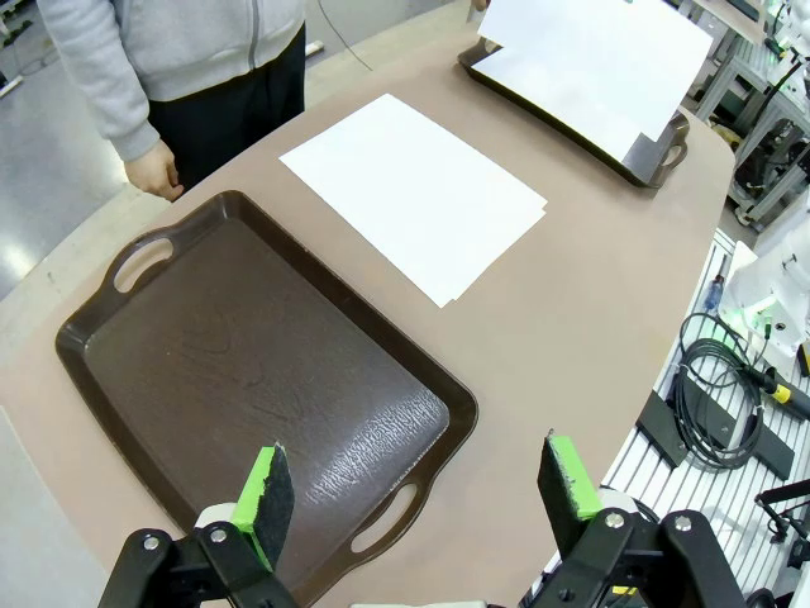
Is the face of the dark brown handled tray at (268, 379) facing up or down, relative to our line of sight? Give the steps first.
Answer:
Normal (right, down, forward): [0.12, -0.42, -0.90]
Result: up
